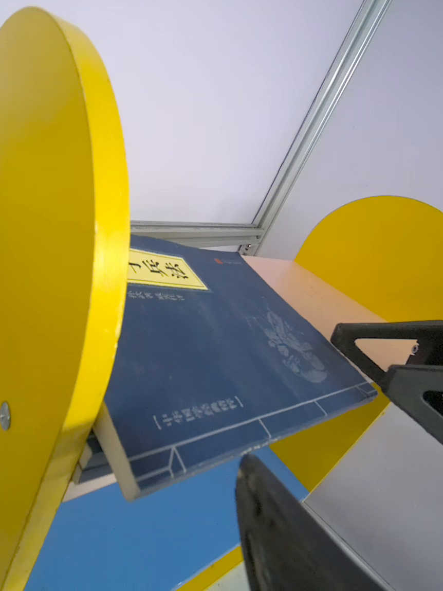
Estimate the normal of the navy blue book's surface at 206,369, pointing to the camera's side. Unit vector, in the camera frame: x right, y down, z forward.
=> (0.52, -0.77, -0.37)
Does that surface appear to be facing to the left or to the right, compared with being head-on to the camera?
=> right
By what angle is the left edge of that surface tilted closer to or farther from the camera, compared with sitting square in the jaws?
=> 23 degrees closer
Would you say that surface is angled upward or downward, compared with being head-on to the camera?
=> up
